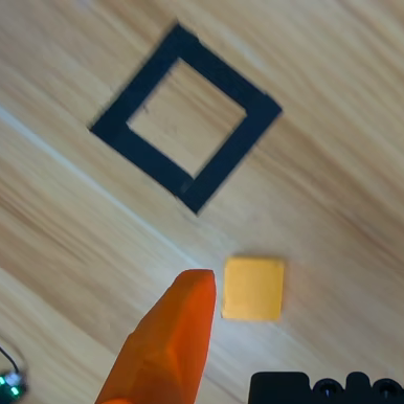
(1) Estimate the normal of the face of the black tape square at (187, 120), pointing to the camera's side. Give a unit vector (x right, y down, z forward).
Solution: x=-0.20, y=-0.11, z=-0.97
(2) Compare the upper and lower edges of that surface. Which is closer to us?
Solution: lower
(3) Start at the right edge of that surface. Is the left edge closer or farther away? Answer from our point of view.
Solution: farther away
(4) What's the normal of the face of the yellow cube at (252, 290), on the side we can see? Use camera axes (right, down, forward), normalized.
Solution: x=-0.22, y=-0.11, z=-0.97
